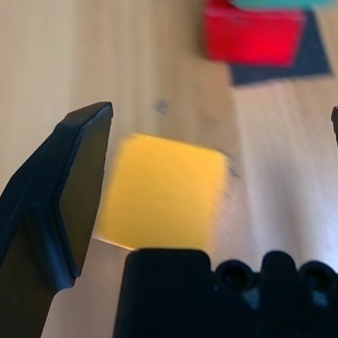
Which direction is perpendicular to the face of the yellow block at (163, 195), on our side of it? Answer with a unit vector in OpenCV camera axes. x=-0.17, y=-0.25, z=-0.95
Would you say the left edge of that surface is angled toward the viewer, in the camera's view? no
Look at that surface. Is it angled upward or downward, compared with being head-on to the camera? up
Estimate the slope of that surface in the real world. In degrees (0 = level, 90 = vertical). 1°
